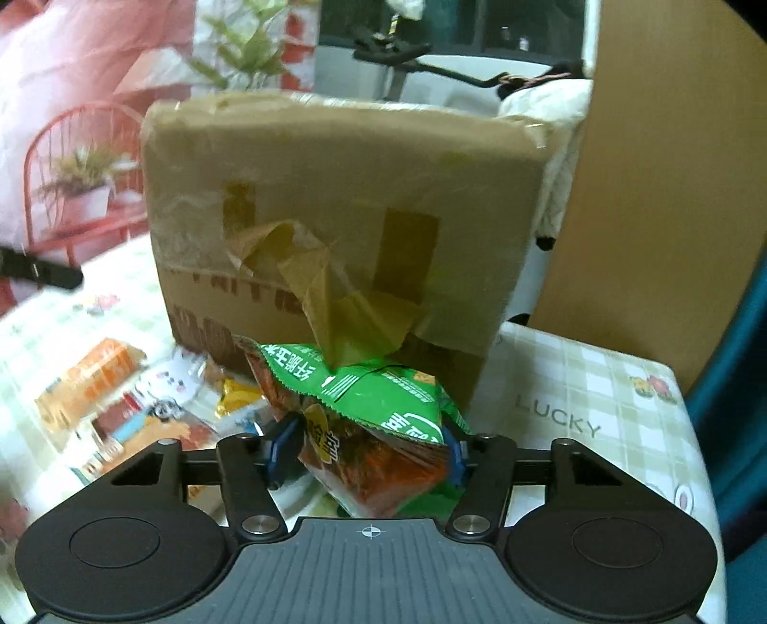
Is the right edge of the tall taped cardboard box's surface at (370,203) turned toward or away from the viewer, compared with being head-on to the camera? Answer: toward
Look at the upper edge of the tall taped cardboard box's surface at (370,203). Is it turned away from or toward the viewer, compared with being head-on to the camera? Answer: toward
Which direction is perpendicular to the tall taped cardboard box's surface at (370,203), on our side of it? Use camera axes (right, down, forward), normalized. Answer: [-0.35, 0.51, -0.79]
